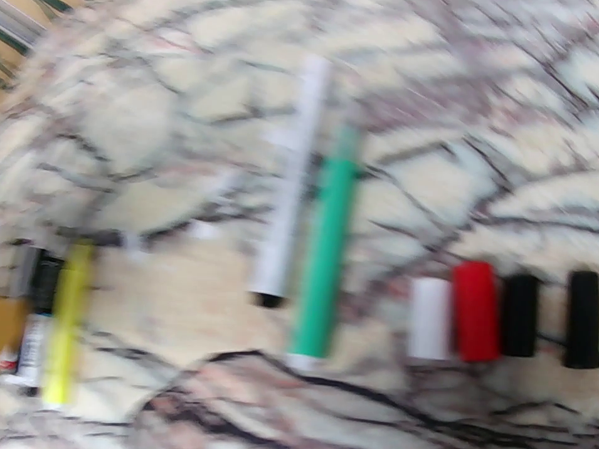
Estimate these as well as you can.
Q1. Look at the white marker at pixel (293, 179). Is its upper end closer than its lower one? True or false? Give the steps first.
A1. Ends: upper (323, 56); lower (265, 306)
Axis, lower to upper (right, down, forward): x=0.19, y=-0.93, z=0.31
Result: false

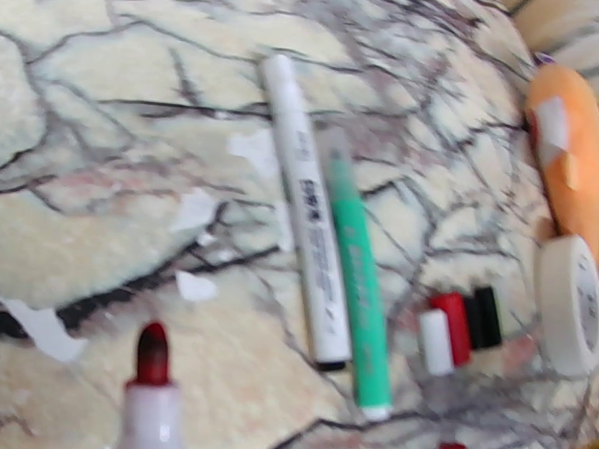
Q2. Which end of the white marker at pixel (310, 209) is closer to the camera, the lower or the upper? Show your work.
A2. Ends: upper (274, 55); lower (332, 369)
Axis, lower to upper (right, down, forward): x=-0.15, y=-0.96, z=0.24
Result: lower

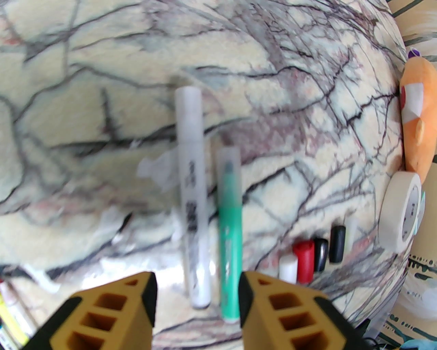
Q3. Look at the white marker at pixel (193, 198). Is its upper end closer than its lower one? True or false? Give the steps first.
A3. Ends: upper (187, 86); lower (200, 308)
Axis, lower to upper (right, down, forward): x=-0.05, y=-0.99, z=-0.11
Result: true

